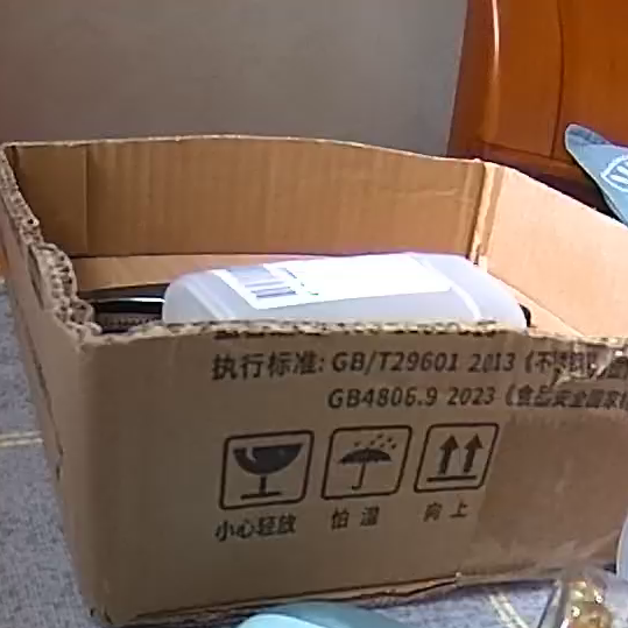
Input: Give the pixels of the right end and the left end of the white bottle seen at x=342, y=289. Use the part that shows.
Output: x=523, y=290 and x=160, y=302
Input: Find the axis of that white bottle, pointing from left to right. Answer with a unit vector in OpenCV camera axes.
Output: (0.89, -0.08, 0.45)
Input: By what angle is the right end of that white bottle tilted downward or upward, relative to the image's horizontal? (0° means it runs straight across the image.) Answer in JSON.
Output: {"direction": "up", "degrees": 2}
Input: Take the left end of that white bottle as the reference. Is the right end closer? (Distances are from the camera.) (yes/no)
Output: No.
